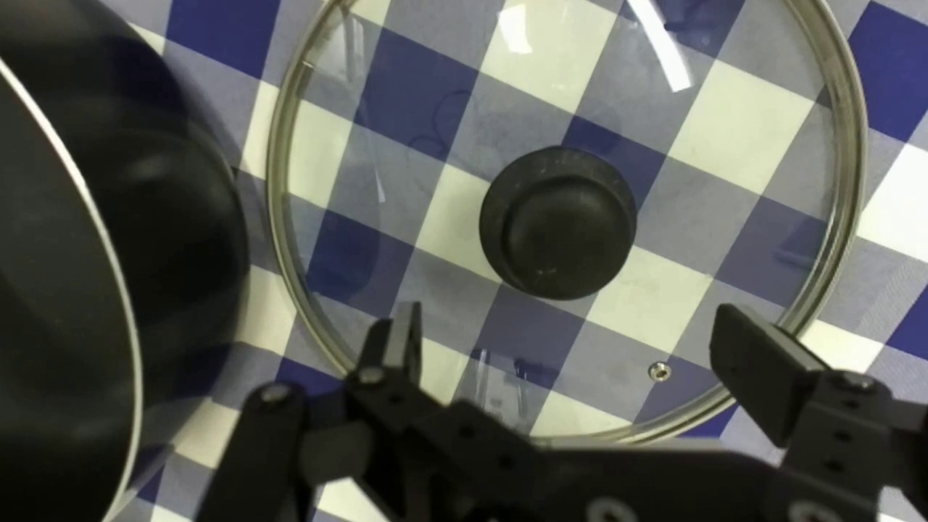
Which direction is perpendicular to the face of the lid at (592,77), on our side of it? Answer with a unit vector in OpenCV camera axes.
[-0.07, 0.29, -0.95]
